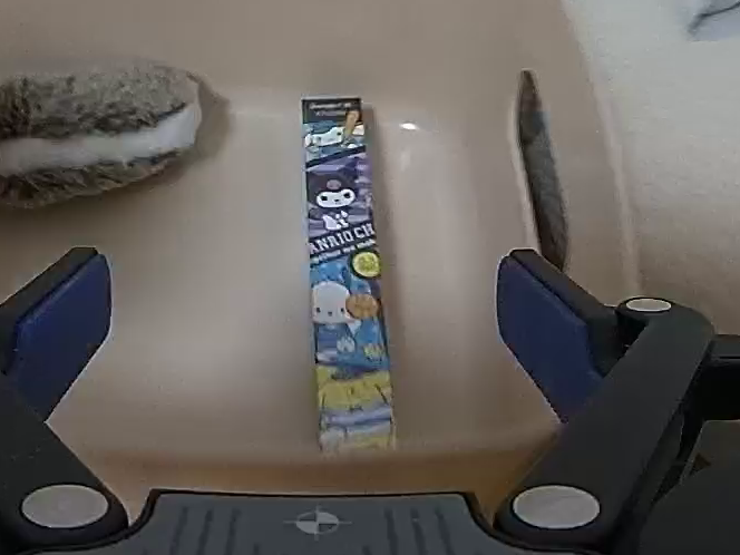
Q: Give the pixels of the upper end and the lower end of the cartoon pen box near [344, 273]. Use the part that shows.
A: [333, 96] and [355, 450]
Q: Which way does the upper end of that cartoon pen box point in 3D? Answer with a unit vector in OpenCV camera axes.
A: (-0.07, -0.86, 0.51)
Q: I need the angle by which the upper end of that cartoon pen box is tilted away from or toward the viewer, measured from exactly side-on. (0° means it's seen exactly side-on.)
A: 33 degrees away
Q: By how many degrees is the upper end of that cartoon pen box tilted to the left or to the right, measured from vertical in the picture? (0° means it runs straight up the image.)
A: 4 degrees left
